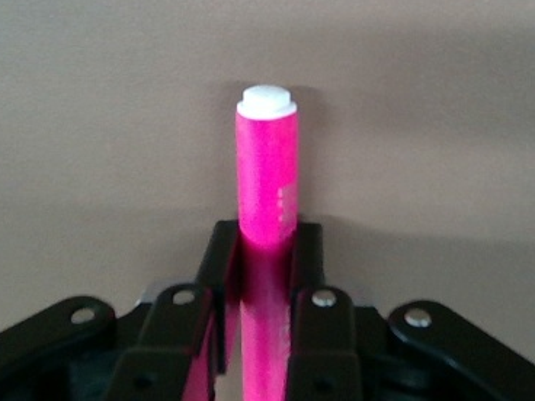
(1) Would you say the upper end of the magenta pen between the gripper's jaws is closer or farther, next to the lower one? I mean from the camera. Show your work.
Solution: Ends: upper 266,86; lower 265,400
Axis, lower to upper (right, down, forward): x=-0.01, y=-0.91, z=-0.41
Result: Closer.
